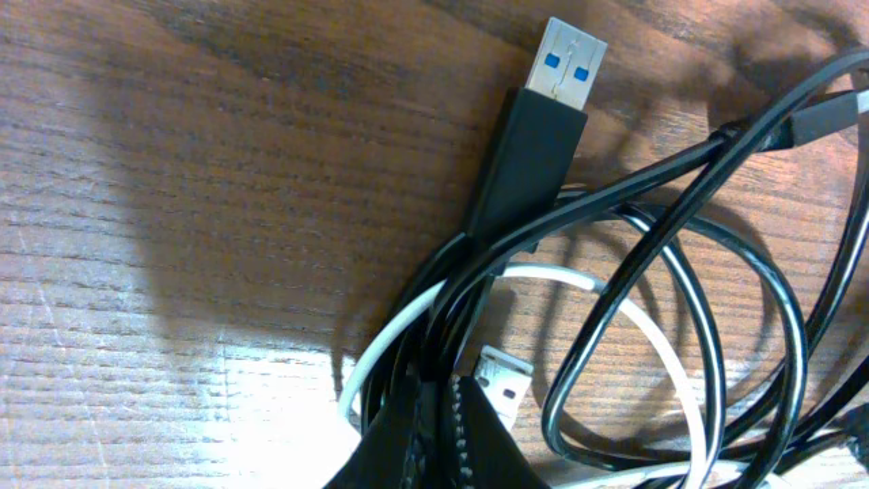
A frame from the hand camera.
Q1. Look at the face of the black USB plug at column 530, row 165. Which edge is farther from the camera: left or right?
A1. right

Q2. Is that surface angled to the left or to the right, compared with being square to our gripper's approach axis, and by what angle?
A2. right by 11°

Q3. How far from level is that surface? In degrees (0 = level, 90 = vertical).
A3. 6°

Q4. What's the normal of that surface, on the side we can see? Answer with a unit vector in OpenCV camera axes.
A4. [0.19, 0.29, -0.94]

